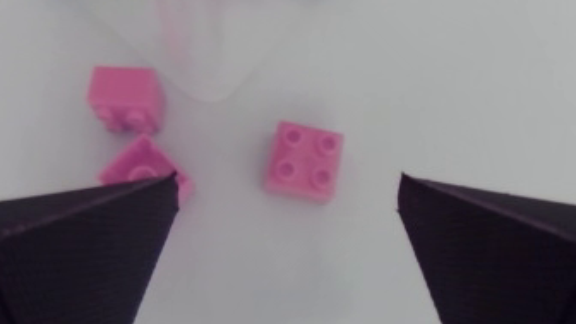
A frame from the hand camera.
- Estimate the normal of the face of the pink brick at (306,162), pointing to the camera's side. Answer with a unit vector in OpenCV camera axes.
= (0.06, -0.24, -0.97)
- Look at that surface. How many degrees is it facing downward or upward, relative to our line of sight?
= Upward by 14 degrees.
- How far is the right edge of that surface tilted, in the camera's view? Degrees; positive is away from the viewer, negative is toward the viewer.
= 6
